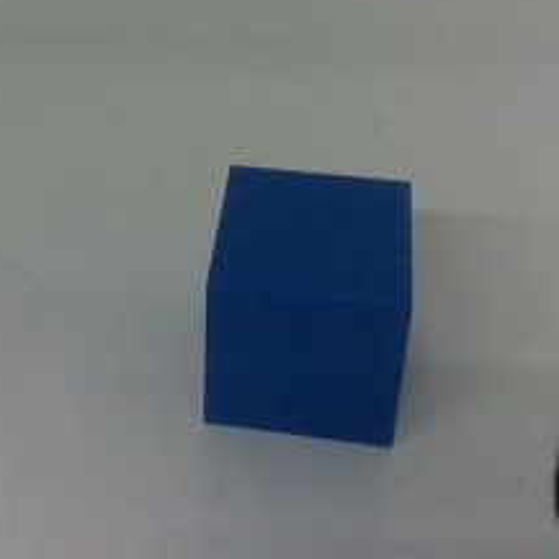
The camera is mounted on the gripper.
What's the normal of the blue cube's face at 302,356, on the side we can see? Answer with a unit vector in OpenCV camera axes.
x=-0.10, y=0.72, z=-0.69
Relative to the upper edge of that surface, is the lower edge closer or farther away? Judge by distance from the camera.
Farther away
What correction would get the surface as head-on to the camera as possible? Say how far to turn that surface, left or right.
Turn it right by 8 deg
